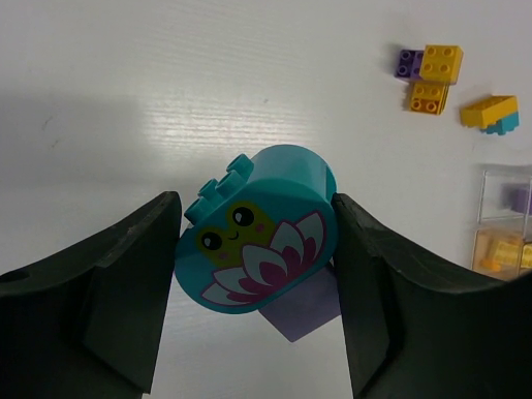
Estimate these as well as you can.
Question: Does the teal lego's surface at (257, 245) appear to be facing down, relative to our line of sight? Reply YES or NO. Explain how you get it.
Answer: Normal (right, down, forward): [-0.11, 0.45, -0.88]
Result: YES

